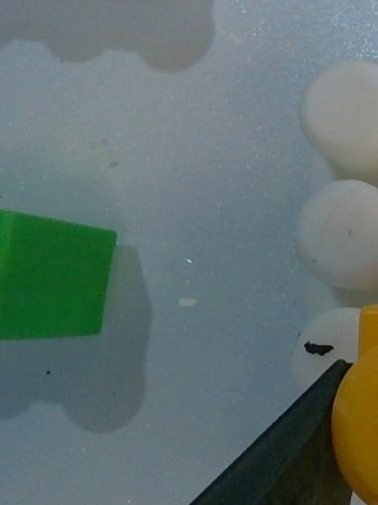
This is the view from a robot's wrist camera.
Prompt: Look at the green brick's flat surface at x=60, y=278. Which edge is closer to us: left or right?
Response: left

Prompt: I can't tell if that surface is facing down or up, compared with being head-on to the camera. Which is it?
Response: down

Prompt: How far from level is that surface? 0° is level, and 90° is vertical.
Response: 86°

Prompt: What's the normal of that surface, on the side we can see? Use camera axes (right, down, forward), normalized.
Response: [0.89, 0.09, -0.44]

